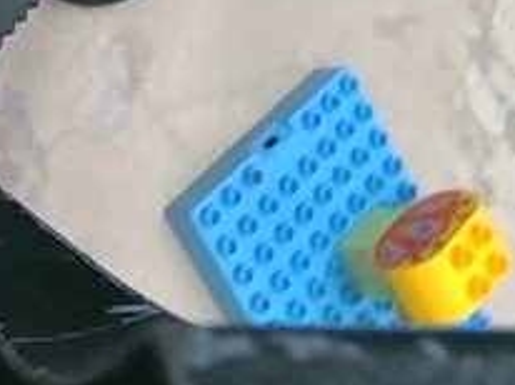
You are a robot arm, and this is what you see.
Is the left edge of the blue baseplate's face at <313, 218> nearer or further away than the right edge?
nearer
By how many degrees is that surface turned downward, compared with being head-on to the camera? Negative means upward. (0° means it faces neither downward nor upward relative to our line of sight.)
0
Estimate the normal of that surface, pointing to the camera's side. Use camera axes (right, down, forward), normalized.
x=0.68, y=-0.01, z=-0.73
